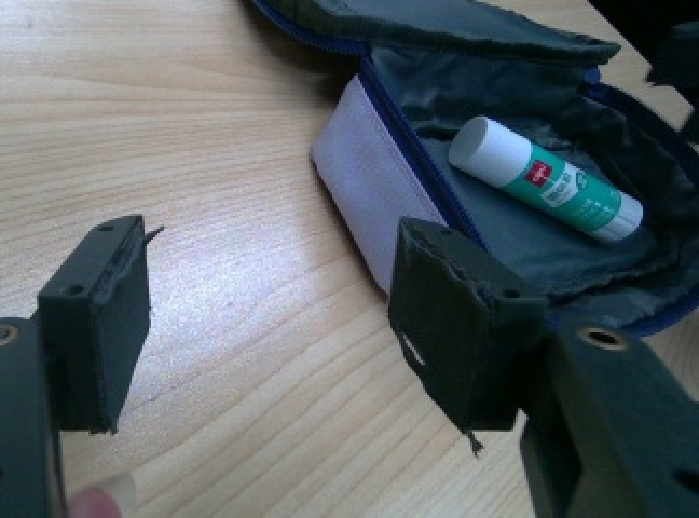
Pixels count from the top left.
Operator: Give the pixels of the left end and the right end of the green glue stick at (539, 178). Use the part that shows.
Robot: (456, 135) and (636, 229)
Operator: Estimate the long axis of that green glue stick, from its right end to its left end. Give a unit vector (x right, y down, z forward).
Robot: (-0.84, -0.38, -0.38)
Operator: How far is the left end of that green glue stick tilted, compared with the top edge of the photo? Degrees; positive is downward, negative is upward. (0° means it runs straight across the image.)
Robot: -28
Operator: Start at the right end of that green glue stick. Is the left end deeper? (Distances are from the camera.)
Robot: no
